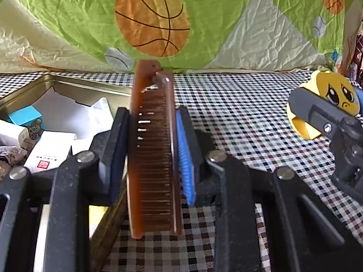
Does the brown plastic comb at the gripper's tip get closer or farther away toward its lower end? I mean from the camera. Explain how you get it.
Ends: lower (155, 238); upper (151, 60)
Axis, upper to lower (right, down, forward): x=0.07, y=0.97, z=-0.23
Result: Closer
